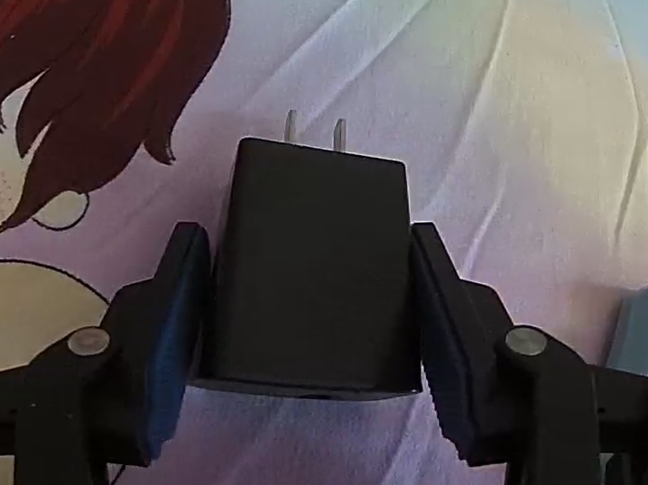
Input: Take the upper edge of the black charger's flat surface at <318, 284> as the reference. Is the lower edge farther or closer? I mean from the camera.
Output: closer
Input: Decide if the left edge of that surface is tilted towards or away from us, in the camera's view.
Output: towards
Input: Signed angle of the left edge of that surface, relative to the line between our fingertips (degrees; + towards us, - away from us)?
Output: 10
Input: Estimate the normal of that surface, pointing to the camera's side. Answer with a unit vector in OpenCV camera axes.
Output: (0.23, -0.29, -0.93)
